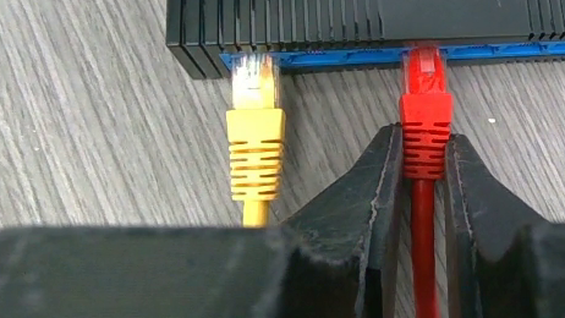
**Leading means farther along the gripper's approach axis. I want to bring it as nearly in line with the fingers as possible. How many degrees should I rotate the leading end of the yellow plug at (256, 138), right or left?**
Turn it 2° right.

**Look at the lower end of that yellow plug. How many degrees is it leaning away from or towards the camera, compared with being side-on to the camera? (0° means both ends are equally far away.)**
0°.

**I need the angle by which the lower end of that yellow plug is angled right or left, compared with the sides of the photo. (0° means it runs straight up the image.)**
1° left.

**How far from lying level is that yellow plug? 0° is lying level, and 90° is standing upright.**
7°.

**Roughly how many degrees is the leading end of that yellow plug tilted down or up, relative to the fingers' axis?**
34° up.

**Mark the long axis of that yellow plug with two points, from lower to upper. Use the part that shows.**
(255, 226) and (257, 53)

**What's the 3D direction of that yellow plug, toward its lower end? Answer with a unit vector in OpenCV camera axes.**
(0.01, 1.00, 0.04)

